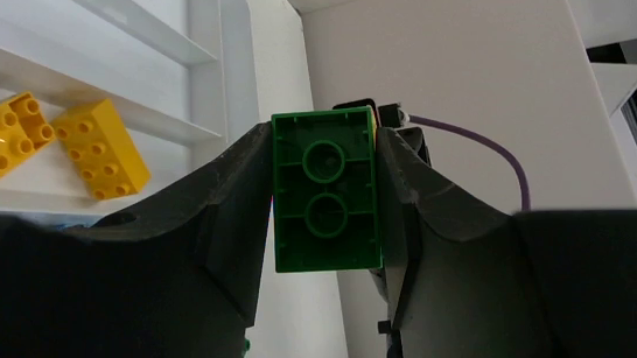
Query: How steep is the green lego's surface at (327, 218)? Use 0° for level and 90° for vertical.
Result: 86°.
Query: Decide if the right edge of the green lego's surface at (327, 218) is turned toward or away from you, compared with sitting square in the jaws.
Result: Toward me.
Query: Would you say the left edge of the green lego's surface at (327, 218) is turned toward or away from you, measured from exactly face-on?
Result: Away from me.
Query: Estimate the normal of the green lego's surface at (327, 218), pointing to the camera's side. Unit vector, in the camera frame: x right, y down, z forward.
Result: [-0.22, -0.10, -0.97]
